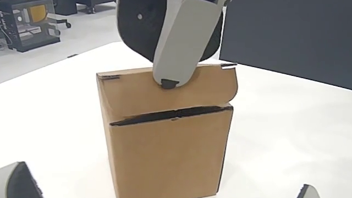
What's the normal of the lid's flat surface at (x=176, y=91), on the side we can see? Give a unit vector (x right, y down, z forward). (0.30, 0.18, -0.94)
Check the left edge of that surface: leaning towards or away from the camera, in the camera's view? Towards
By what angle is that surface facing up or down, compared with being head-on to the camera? 9 degrees down
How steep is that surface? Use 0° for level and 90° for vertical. 76 degrees
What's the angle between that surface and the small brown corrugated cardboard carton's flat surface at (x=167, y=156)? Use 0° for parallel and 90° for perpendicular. 11 degrees
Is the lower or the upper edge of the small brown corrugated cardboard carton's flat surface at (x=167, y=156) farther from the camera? Lower
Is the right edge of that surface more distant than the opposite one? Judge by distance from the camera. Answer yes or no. Yes
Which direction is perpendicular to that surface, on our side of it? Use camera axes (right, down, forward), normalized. (0.29, 0.37, -0.88)
